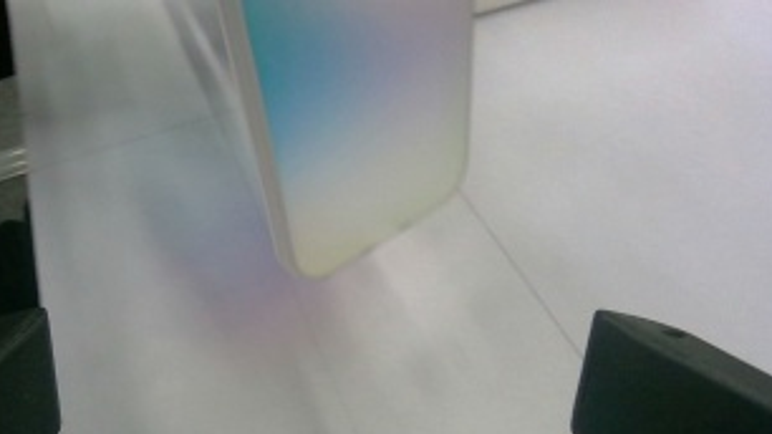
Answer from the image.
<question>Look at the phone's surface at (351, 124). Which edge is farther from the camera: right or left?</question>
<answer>right</answer>
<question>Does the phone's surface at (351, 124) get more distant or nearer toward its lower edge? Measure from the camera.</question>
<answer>more distant</answer>
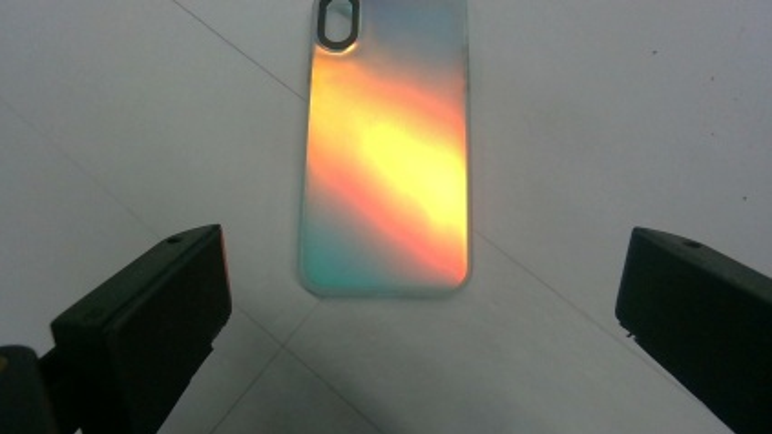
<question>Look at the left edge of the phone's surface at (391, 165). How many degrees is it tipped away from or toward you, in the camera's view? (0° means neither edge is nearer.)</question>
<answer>toward by 1 deg</answer>
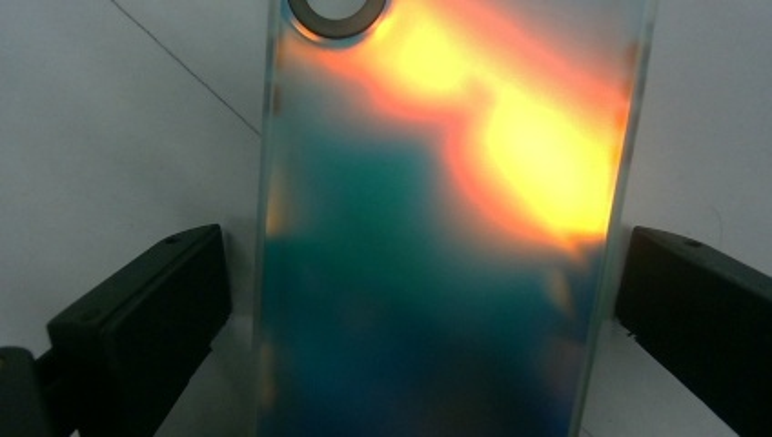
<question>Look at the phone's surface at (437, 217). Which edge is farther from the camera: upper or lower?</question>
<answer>lower</answer>
